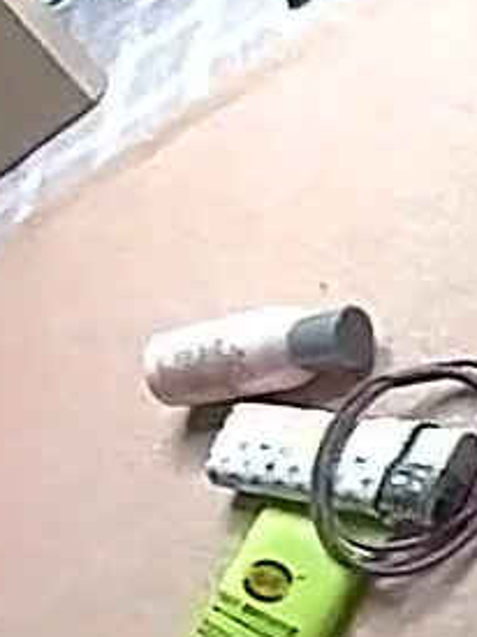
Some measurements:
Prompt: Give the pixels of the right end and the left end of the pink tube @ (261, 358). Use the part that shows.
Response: (380, 342) and (142, 376)

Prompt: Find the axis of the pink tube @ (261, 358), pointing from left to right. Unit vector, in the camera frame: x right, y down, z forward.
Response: (0.74, -0.11, -0.66)

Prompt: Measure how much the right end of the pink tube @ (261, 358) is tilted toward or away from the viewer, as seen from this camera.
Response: Toward by 41 degrees

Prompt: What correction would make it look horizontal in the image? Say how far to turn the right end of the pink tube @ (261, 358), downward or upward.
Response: Turn it down by 8 degrees

